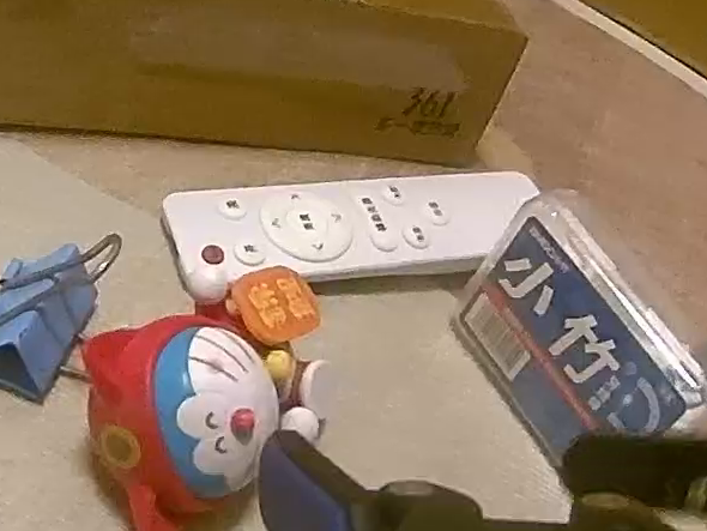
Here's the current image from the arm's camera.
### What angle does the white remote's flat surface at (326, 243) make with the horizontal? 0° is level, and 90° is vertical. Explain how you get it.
Normal (right, down, forward): x=0.31, y=-0.63, z=-0.71
Up: x=0.35, y=-0.68, z=-0.64
Result: 6 degrees

